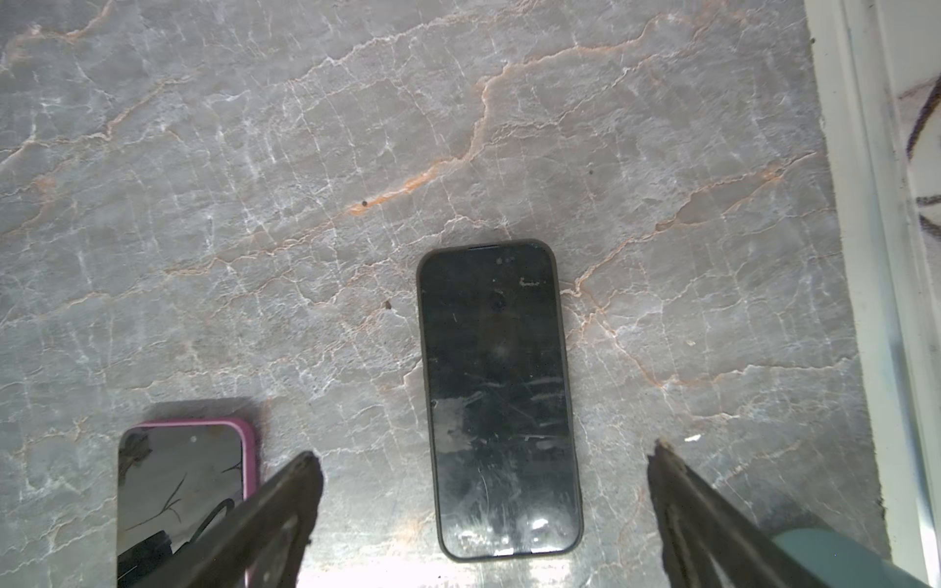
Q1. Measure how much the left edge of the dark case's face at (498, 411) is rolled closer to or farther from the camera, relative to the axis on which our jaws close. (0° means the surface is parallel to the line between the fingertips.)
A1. Farther from the camera by 3°

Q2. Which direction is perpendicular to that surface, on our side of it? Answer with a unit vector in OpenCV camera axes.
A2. [-0.08, -0.02, -1.00]

